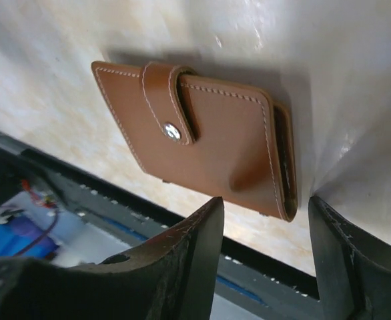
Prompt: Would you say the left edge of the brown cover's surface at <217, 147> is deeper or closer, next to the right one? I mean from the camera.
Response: deeper

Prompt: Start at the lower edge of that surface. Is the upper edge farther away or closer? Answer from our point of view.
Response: closer

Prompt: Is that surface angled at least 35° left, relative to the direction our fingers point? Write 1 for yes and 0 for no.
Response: 0

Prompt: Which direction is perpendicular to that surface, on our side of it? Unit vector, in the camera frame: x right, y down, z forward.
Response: x=-0.59, y=0.64, z=-0.50

